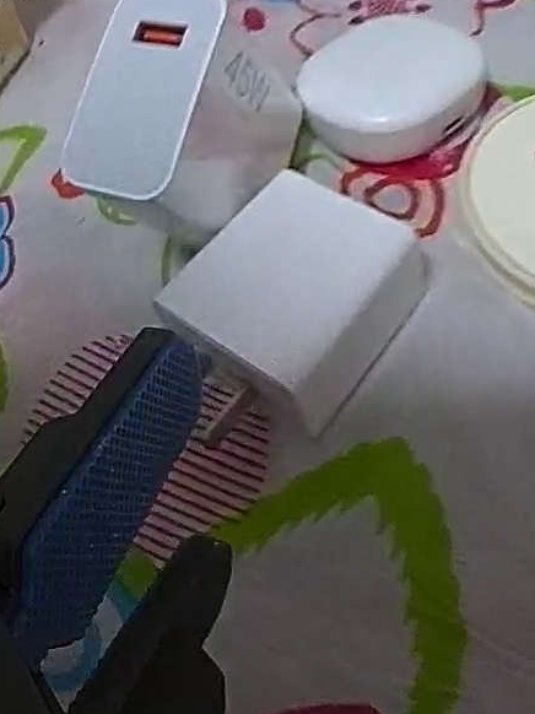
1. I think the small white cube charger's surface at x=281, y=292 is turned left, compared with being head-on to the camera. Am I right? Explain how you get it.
Normal (right, down, forward): [-0.19, -0.50, -0.84]
Result: Yes.
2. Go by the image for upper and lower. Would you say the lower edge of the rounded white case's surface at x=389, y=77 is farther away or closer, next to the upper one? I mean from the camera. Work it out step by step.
Normal (right, down, forward): [-0.22, -0.46, -0.86]
Result: Closer.
